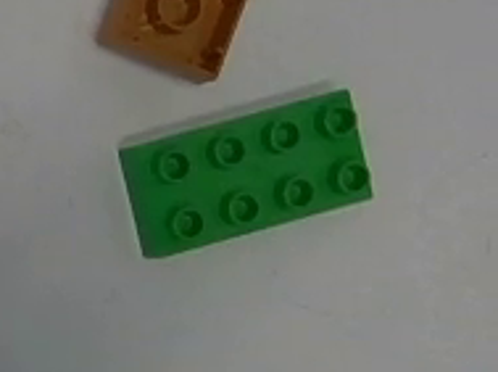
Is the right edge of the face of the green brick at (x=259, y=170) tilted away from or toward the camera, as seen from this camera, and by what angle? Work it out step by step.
Normal (right, down, forward): x=0.54, y=-0.09, z=-0.83
Result: 34° away from the camera.

